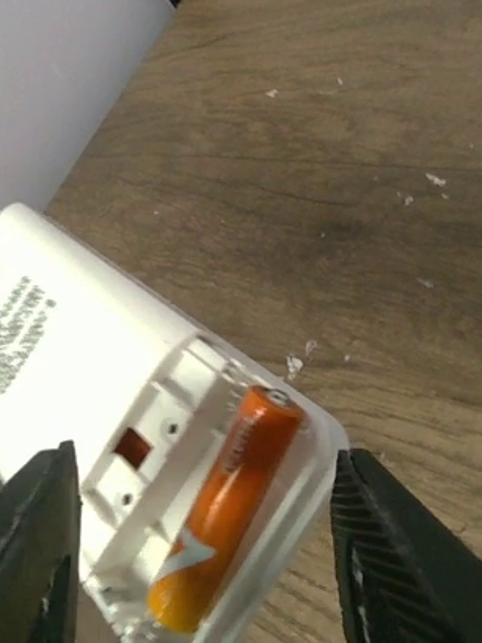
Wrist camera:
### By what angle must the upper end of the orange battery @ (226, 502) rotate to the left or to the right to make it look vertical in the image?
turn it left by 25°

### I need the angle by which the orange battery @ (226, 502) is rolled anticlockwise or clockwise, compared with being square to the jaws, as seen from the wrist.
clockwise by 27°

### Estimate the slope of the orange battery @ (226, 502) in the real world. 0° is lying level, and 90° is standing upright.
14°

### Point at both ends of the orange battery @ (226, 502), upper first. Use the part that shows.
(278, 390) and (167, 629)

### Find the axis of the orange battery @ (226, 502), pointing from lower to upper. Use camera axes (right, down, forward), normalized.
[0.42, -0.91, -0.06]

